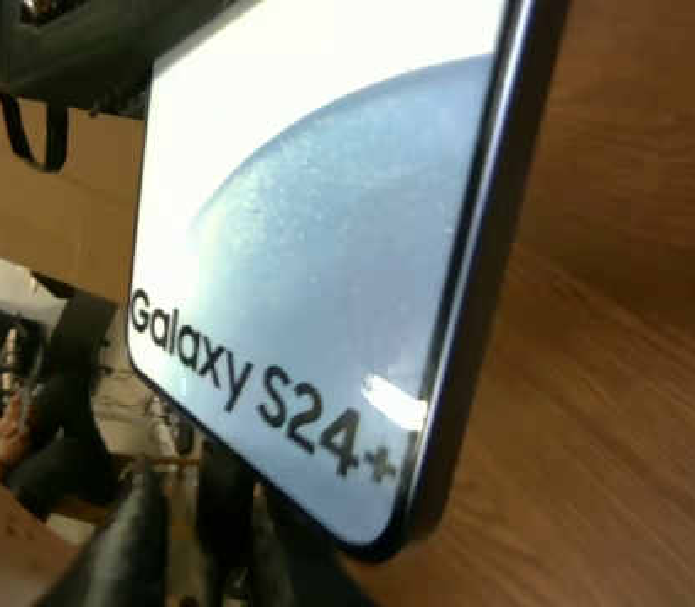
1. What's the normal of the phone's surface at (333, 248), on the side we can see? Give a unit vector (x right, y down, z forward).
(-0.65, -0.01, -0.76)
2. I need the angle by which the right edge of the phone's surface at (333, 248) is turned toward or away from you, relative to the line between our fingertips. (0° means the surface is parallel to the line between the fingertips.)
toward me by 53 deg
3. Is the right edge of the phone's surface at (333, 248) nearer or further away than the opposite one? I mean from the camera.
nearer
